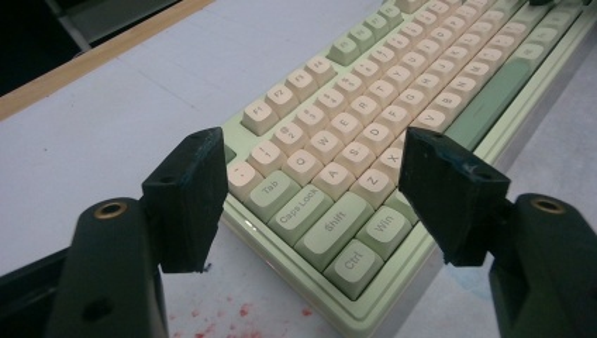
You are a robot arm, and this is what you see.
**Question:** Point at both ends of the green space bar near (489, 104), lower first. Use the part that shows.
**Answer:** (458, 142) and (525, 60)

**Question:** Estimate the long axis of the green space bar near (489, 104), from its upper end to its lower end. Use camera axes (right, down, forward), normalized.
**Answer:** x=-0.69, y=0.63, z=-0.37

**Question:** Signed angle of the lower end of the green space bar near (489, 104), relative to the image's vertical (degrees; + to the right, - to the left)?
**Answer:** -40

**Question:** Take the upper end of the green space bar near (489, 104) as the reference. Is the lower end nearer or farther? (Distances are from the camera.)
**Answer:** Nearer

